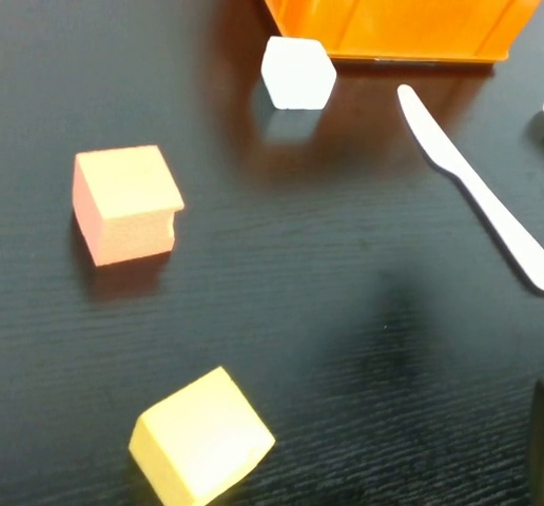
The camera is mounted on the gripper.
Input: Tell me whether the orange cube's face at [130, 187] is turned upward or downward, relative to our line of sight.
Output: upward
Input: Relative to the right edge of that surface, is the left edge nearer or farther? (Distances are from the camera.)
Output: nearer
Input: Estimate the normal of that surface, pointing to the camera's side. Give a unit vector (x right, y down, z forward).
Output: [0.28, -0.57, -0.78]
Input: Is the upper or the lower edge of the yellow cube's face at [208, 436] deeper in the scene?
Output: the upper edge
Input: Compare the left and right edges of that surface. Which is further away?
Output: the right edge
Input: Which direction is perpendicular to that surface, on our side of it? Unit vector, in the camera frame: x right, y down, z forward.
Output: [0.29, -0.56, -0.78]
